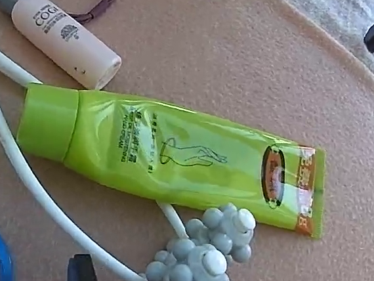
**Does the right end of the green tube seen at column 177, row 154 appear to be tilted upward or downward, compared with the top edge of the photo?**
Down

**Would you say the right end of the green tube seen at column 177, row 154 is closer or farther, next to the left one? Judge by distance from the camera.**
Farther

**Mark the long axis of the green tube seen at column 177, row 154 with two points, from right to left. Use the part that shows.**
column 330, row 198 and column 21, row 115

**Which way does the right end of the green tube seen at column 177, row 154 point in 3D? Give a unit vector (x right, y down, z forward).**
x=0.85, y=0.23, z=0.48

